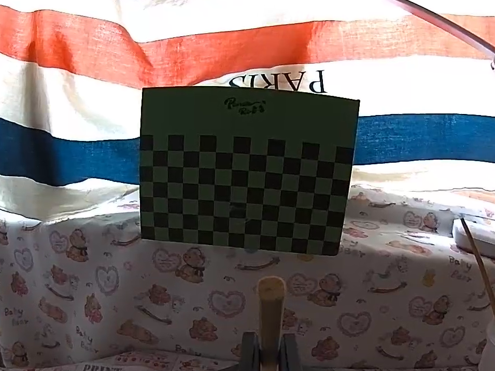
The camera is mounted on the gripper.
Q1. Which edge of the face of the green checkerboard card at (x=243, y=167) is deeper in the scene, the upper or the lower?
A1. Lower

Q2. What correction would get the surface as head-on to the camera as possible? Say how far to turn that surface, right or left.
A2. Turn it right by 6°

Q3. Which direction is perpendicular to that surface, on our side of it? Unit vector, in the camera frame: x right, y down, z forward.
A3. (-0.09, 0.20, -0.98)

